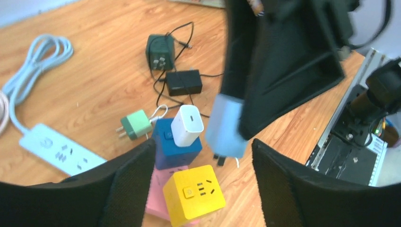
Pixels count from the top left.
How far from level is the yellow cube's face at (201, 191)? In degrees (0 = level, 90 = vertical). 14°
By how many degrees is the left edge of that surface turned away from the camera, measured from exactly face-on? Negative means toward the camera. -21
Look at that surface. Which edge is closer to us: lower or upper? the lower edge
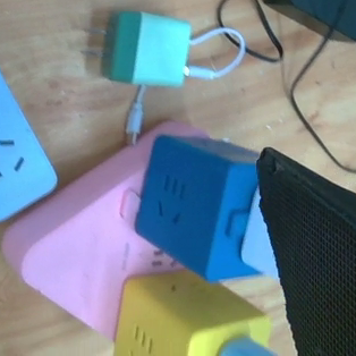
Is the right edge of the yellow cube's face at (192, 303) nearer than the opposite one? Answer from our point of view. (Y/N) N
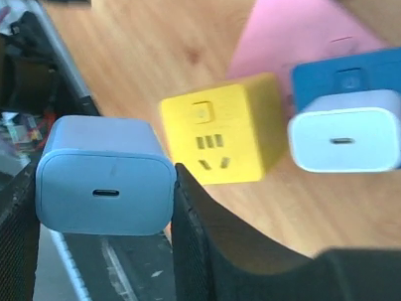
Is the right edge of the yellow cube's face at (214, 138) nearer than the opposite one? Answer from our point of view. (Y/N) Y
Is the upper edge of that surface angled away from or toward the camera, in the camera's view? toward the camera
